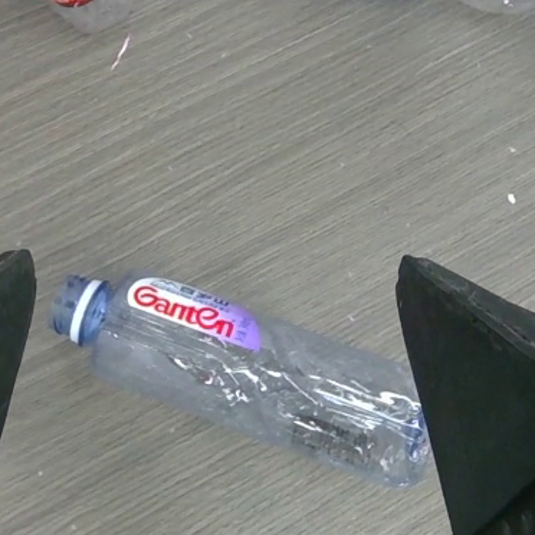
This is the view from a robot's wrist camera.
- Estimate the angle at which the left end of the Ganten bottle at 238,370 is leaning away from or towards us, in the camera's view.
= 1° towards us
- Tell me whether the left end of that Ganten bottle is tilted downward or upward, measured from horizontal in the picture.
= upward
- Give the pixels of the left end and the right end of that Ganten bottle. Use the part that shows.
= 54,301 and 436,443
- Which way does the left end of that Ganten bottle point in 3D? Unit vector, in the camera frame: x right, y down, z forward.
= x=-0.94, y=-0.33, z=-0.01
